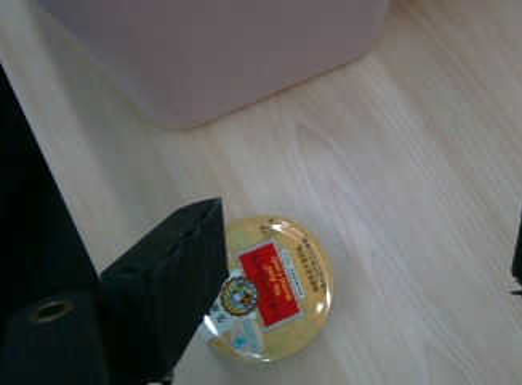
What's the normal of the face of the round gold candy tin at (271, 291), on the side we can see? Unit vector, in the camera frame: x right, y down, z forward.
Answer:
[-0.12, -0.23, -0.97]
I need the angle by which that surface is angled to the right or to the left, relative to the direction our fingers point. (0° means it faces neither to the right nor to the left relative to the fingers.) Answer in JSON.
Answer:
{"direction": "right", "degrees": 6}
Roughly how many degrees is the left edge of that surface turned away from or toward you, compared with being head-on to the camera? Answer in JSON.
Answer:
{"direction": "away", "degrees": 5}
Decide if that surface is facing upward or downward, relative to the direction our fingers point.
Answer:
up
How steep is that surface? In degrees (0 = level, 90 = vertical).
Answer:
2 deg
